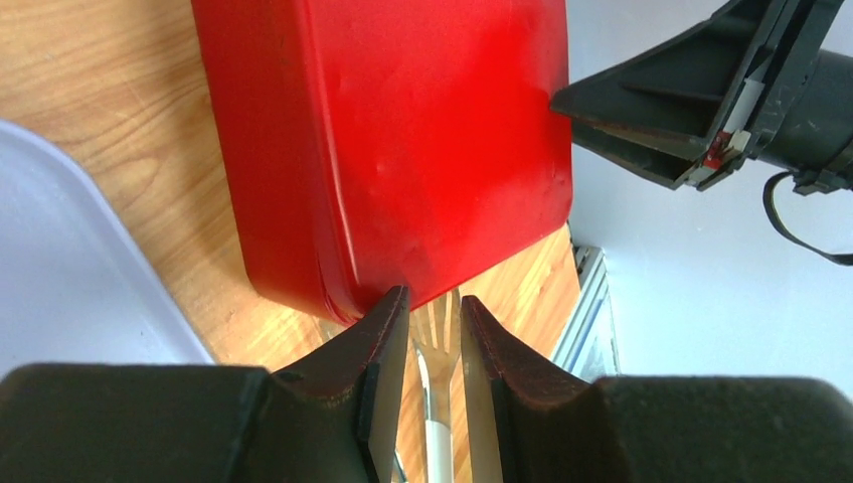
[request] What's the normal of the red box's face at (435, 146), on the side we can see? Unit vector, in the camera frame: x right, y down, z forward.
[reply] x=0.74, y=0.07, z=-0.67
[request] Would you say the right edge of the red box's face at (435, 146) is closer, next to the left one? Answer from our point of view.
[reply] nope
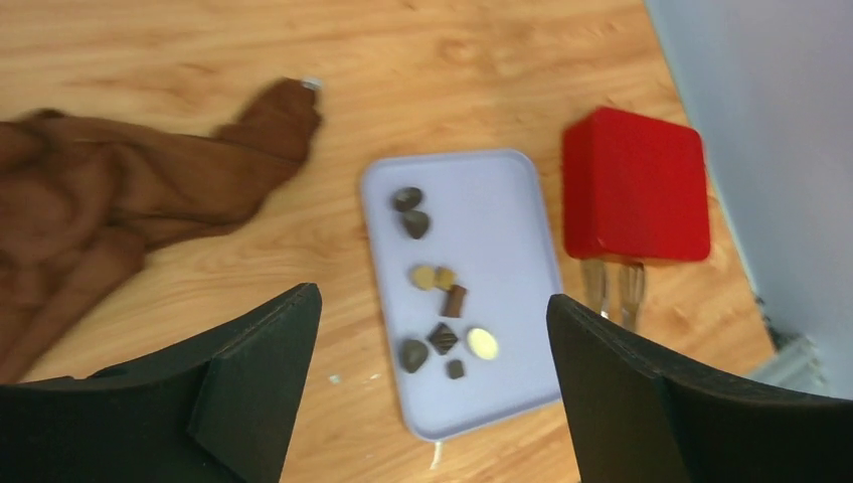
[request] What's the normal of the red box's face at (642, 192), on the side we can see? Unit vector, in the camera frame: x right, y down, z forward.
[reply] x=0.30, y=-0.16, z=-0.94
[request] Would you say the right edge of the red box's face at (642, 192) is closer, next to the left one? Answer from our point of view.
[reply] nope
